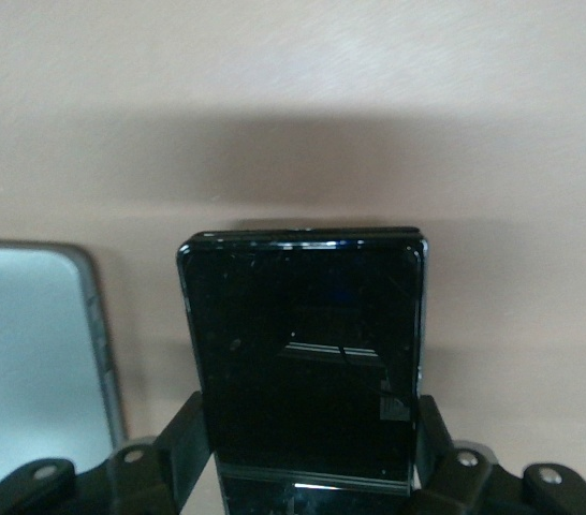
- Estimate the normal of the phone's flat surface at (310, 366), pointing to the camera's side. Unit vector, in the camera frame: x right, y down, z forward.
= (-0.17, 0.33, -0.93)
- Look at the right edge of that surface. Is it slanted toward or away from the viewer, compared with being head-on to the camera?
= Toward the viewer
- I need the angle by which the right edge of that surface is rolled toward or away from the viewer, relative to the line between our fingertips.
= Toward the viewer by 4°
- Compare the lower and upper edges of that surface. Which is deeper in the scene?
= The lower edge
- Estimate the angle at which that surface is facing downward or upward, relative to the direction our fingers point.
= Downward by 13°
